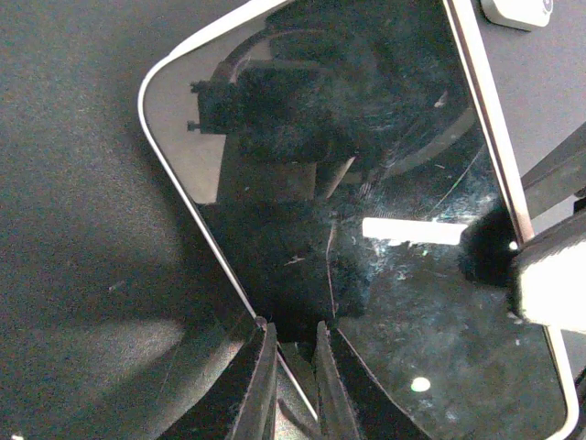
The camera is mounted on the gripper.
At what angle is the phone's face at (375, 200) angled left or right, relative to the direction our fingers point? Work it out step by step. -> Normal (right, down, forward): [-0.03, 0.20, -0.98]
Fingers: [0.02, -0.42, 0.91]
Result: left by 1°
